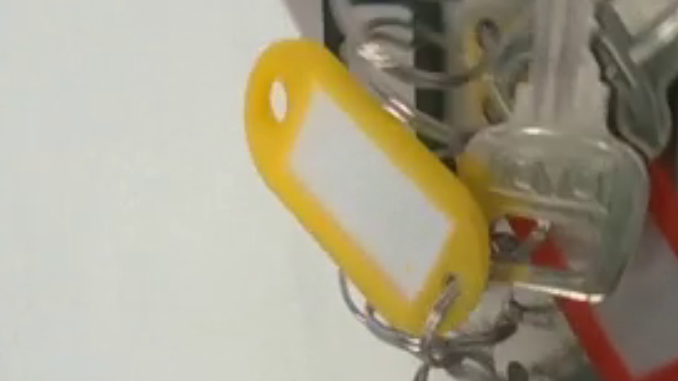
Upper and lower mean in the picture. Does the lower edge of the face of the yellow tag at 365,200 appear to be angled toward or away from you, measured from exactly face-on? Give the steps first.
Normal (right, down, forward): x=-0.73, y=0.09, z=-0.68
Result: Away

